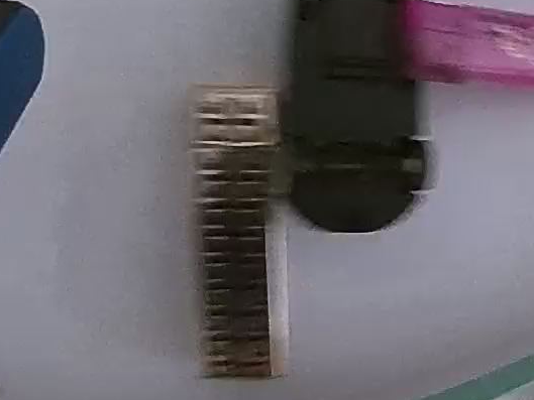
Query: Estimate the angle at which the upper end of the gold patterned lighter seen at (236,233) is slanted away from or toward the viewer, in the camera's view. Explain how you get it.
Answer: Ends: upper (232,85); lower (243,379)
Axis, lower to upper (right, down, forward): [-0.03, -1.00, -0.07]
Result: 8° toward.
